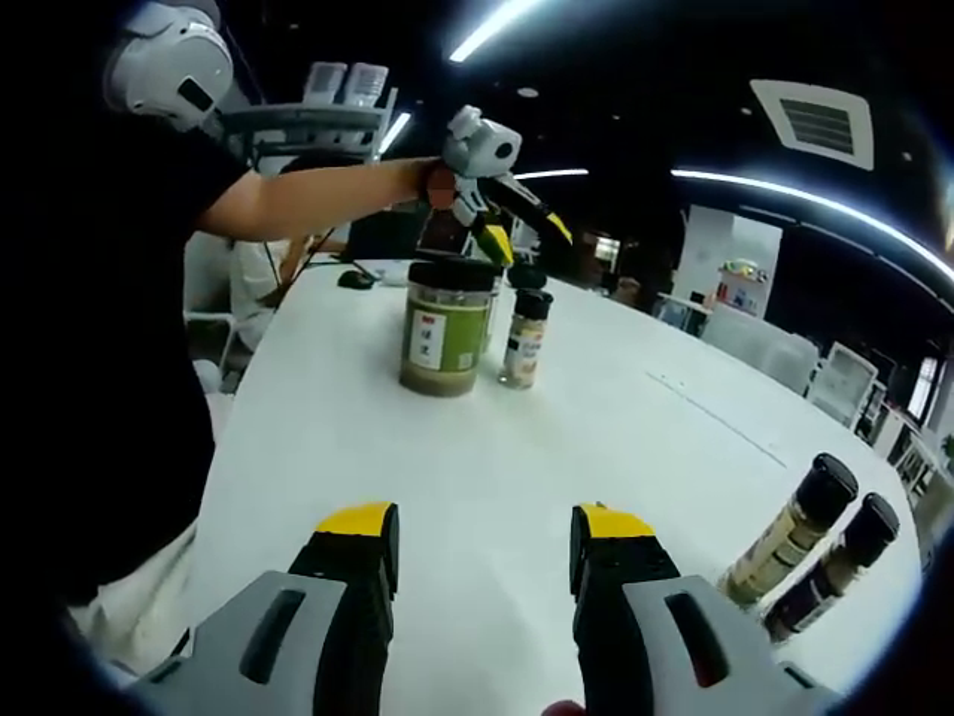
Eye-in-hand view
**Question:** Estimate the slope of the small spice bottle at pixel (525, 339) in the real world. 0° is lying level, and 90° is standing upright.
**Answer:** 87 deg

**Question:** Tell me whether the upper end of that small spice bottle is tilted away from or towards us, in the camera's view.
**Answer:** Towards us

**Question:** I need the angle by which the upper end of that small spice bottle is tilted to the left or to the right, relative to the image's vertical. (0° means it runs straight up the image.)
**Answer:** 12 deg to the right

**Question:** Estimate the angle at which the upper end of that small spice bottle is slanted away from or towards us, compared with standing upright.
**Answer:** 2 deg away from us

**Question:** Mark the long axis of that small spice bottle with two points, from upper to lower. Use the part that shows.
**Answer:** (535, 289) and (514, 388)

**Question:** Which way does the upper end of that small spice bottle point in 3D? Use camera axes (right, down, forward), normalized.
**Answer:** [0.15, -0.93, -0.34]

